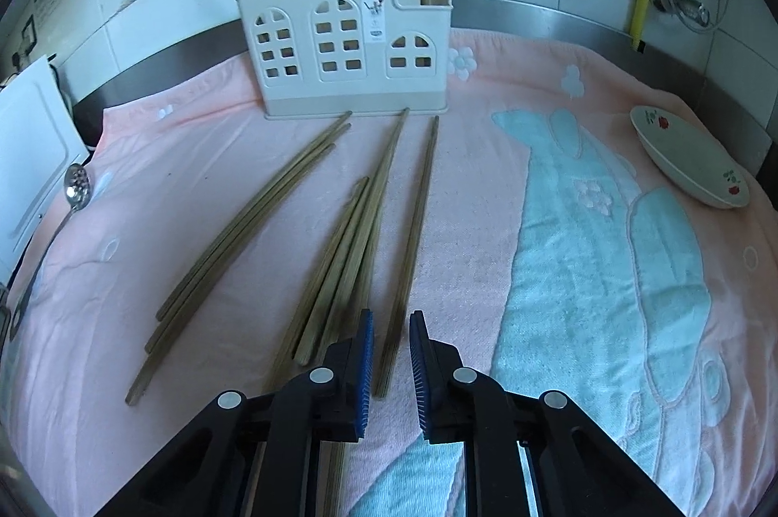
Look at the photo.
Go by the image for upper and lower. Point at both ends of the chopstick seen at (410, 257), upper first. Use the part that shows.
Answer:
(437, 116) and (379, 398)
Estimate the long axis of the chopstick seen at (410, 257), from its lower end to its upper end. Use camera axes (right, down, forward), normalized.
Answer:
x=0.20, y=-0.79, z=0.58
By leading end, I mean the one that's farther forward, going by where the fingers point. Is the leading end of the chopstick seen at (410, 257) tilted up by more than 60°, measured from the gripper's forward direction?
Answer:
No
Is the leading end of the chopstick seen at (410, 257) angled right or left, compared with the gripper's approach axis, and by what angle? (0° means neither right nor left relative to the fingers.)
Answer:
Right by 15°
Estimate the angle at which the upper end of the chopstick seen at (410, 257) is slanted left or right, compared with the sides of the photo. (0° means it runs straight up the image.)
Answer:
Right by 12°
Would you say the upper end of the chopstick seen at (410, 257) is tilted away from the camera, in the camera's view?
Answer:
Yes
